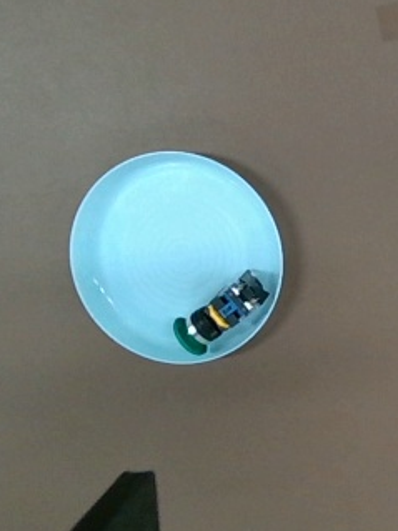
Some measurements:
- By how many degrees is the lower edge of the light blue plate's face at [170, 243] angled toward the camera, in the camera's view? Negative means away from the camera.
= -11
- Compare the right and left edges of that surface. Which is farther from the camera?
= left
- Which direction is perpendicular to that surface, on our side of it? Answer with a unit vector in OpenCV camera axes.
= [-0.34, 0.20, -0.92]
